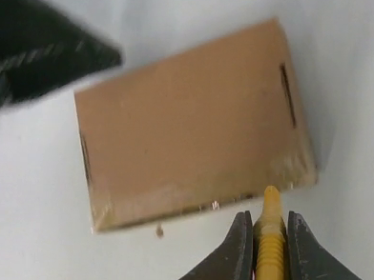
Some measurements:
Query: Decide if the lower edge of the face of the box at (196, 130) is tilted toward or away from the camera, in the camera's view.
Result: toward
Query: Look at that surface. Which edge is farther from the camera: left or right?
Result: left
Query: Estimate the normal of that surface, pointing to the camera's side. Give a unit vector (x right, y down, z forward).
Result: [-0.49, -0.15, -0.86]
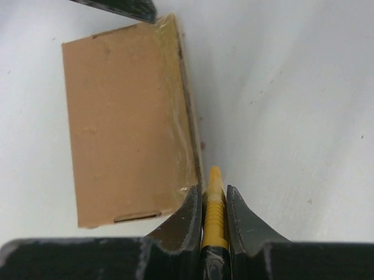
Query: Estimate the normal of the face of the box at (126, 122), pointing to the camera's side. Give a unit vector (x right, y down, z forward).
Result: [-0.24, -0.18, -0.95]
